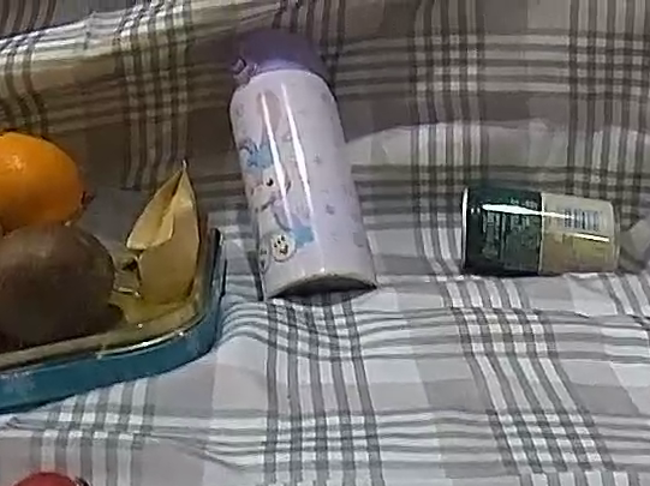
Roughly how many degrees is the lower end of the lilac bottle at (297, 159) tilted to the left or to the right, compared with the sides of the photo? To the right by 13°
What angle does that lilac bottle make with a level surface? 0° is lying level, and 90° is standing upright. 42°
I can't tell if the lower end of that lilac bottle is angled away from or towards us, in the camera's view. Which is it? Towards us
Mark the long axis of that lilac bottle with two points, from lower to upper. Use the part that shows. (325, 291) and (266, 29)
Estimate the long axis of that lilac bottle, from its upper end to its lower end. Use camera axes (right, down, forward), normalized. [0.16, 0.88, -0.45]
